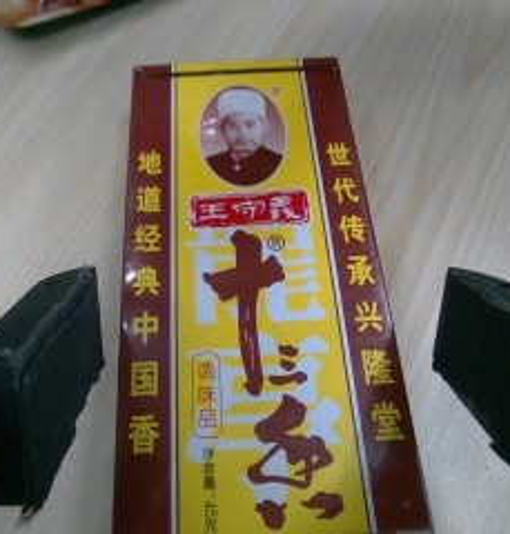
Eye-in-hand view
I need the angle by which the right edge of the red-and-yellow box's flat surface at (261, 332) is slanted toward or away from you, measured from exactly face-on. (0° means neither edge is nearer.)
Away by 3 deg
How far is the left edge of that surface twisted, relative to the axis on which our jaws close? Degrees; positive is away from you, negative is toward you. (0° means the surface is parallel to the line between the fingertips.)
1
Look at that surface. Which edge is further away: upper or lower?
Upper
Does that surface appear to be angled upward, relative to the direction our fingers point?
Yes
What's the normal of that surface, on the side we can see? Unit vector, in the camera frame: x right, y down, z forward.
x=0.04, y=-0.43, z=-0.90
